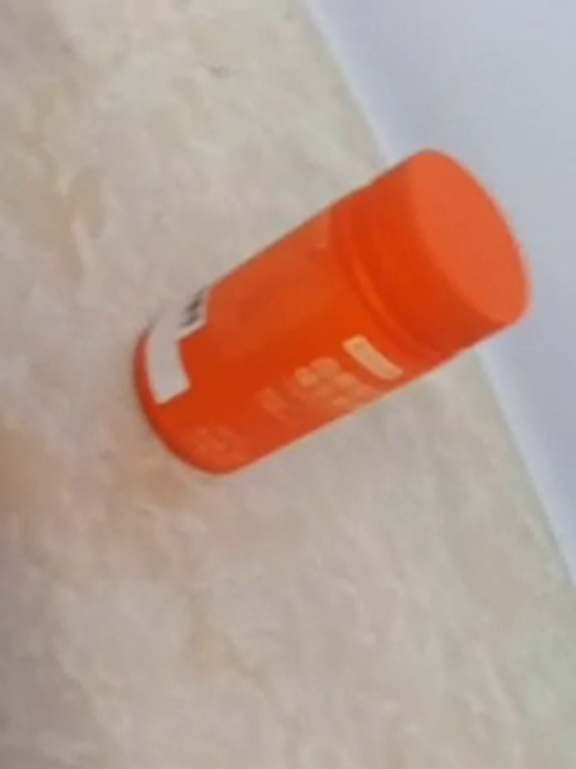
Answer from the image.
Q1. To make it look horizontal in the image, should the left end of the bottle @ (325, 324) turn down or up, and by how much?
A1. Turn it up by 33 degrees.

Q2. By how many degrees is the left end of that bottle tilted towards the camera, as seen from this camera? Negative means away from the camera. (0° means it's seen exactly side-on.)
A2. -30

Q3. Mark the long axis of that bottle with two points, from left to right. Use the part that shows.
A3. (156, 432) and (500, 212)

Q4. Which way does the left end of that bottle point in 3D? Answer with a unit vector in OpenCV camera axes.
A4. [-0.72, 0.44, 0.54]

